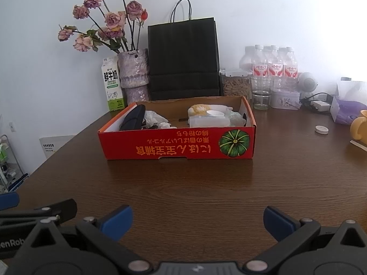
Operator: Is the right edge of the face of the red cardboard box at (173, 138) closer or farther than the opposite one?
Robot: closer
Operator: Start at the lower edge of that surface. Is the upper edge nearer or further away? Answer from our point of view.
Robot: nearer
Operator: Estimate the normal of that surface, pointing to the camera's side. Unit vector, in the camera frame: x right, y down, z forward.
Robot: x=-0.16, y=0.49, z=-0.86
